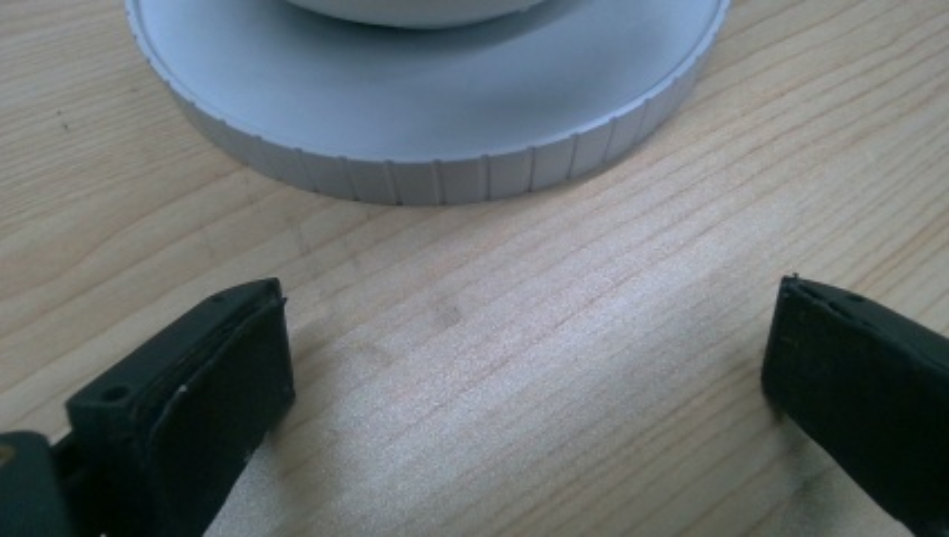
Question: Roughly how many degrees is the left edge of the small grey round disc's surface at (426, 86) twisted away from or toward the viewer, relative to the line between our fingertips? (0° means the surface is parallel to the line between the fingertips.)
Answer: away by 1°

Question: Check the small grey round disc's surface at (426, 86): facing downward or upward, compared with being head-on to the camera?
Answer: up

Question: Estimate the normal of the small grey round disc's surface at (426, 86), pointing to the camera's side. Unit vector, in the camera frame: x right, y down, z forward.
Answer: x=-0.01, y=-0.40, z=-0.91

